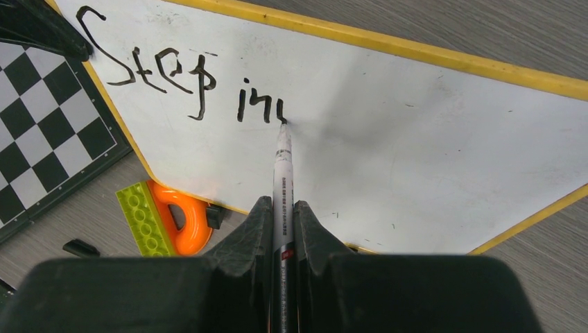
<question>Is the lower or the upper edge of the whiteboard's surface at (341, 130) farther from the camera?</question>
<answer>Lower</answer>
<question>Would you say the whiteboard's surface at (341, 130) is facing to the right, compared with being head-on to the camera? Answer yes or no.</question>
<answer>No</answer>
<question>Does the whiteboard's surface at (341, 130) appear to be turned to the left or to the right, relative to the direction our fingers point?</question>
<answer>Left</answer>
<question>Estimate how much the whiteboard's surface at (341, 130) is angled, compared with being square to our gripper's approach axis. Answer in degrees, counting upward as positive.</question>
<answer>-5</answer>
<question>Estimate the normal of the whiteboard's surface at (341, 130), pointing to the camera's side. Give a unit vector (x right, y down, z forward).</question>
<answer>x=-0.30, y=0.78, z=-0.56</answer>
